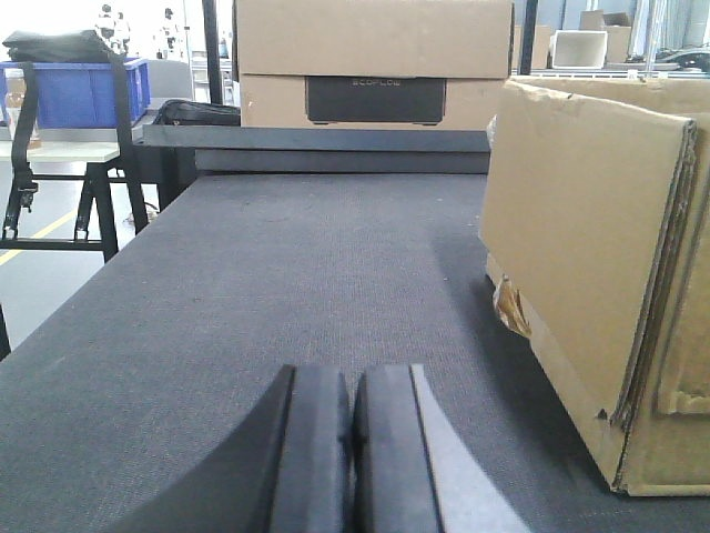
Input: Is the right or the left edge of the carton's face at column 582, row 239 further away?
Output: left
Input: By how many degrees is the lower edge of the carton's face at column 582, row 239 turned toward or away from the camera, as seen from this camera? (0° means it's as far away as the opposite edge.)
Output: toward by 3°
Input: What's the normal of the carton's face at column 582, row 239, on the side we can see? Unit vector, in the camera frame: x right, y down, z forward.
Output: x=-1.00, y=-0.02, z=-0.01
